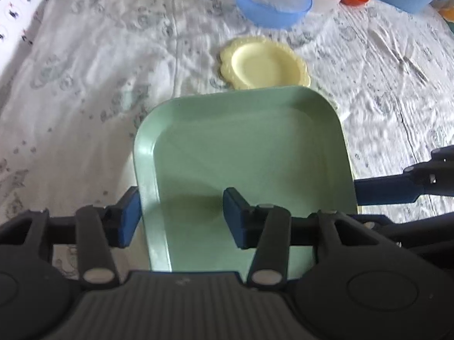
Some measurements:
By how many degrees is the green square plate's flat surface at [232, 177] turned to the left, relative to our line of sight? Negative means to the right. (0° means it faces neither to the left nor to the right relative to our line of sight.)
-14
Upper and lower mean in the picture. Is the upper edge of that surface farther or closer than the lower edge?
Farther
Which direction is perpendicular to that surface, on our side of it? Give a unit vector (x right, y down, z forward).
(0.22, -0.20, -0.96)
